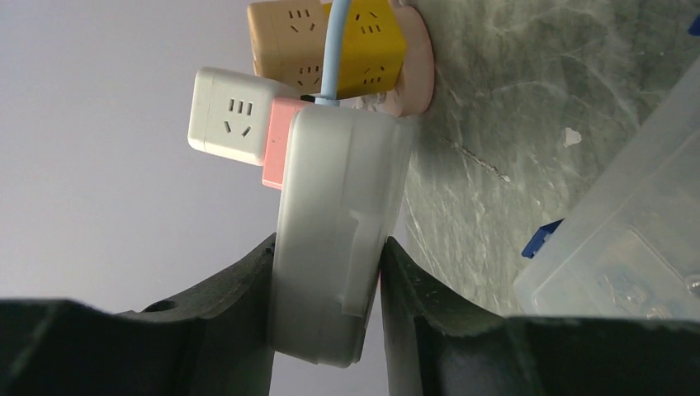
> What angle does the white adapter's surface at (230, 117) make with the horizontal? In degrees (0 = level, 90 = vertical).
70 degrees
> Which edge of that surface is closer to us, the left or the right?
Right
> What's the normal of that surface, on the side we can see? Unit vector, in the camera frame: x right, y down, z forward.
[-0.16, 0.15, -0.97]
